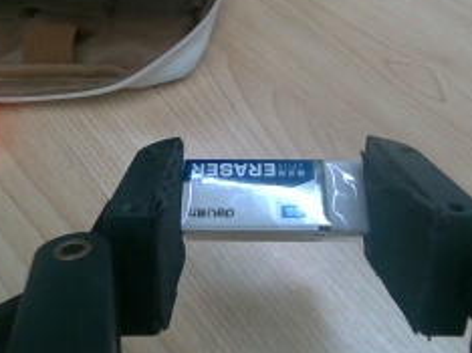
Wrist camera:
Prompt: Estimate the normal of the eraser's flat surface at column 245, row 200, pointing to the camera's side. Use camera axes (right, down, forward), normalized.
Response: x=-0.06, y=-0.33, z=-0.94

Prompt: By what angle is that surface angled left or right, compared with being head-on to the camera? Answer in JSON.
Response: {"direction": "left", "degrees": 3}

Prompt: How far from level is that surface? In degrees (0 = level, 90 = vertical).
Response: 7 deg

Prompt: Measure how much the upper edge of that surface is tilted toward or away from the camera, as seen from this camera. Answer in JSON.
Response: {"direction": "away", "degrees": 16}

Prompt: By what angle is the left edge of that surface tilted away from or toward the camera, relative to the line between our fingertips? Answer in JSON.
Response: {"direction": "away", "degrees": 4}

